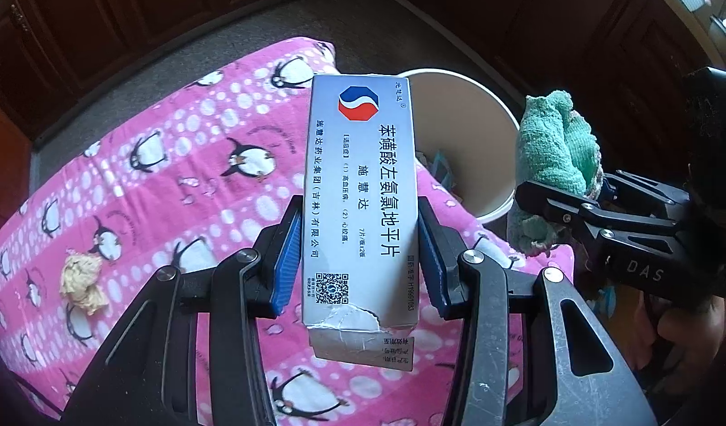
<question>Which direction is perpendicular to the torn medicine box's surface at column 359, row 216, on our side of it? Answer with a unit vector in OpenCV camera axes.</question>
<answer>(0.06, -0.13, -0.99)</answer>
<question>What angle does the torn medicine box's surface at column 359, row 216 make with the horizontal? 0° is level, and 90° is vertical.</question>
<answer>9°</answer>
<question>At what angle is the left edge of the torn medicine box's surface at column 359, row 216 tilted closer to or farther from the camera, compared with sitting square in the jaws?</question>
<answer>closer by 2°</answer>
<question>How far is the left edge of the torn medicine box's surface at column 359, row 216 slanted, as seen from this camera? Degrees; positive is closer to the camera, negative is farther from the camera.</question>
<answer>2</answer>
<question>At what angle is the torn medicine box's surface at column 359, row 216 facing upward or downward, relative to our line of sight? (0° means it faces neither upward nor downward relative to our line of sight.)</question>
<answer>up by 7°</answer>
